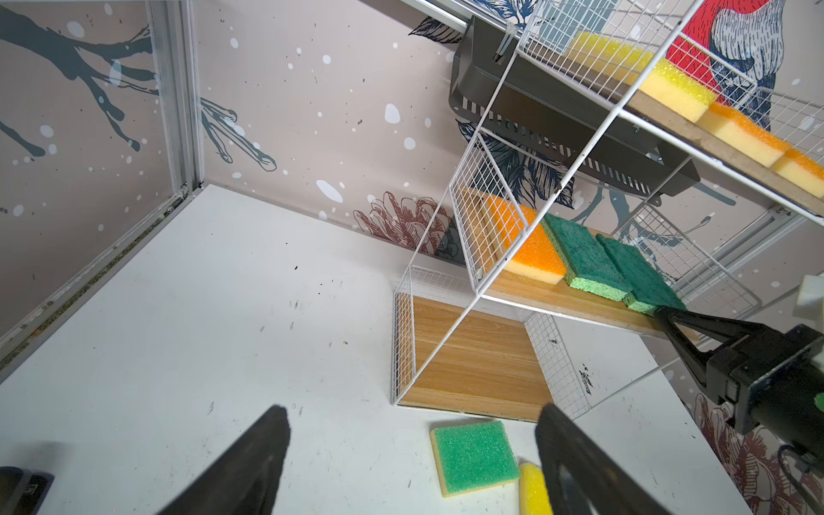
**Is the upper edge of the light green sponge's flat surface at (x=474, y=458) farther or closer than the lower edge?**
Farther

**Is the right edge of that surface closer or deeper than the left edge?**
Deeper

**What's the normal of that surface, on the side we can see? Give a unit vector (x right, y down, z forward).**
x=0.37, y=-0.69, z=-0.62

